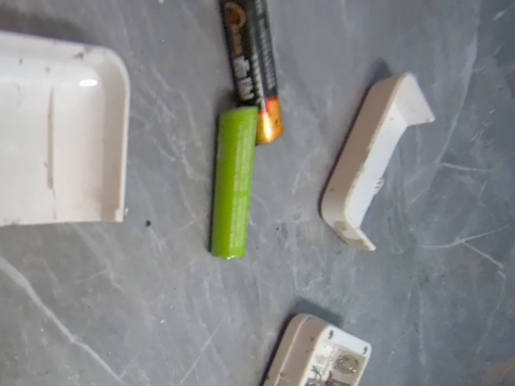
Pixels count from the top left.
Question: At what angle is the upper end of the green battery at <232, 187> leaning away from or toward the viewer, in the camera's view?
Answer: 5 degrees toward the viewer

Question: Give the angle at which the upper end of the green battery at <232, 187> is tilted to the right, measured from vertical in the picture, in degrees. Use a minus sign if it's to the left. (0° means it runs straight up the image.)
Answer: 3

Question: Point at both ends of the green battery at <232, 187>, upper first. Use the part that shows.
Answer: <236, 108> and <229, 258>

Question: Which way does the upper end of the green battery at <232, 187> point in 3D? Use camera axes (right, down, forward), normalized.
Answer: (-0.02, -1.00, -0.09)

